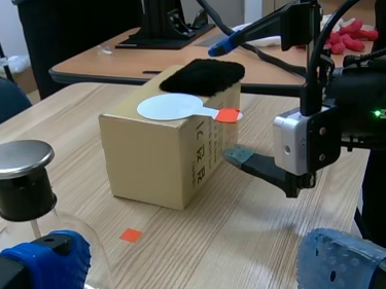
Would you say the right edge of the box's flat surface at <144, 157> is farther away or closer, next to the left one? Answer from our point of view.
closer
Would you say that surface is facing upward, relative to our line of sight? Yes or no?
no
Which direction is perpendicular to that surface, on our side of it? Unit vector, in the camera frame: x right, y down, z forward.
[-0.41, 0.41, -0.82]
